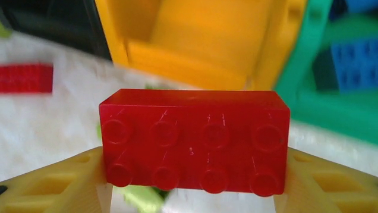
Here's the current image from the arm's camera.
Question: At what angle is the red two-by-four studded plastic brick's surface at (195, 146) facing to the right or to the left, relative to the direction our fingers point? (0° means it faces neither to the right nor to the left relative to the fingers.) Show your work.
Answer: Normal (right, down, forward): x=-0.08, y=0.31, z=-0.95
Fingers: x=-0.01, y=-0.56, z=0.83
Result: 5 degrees to the left

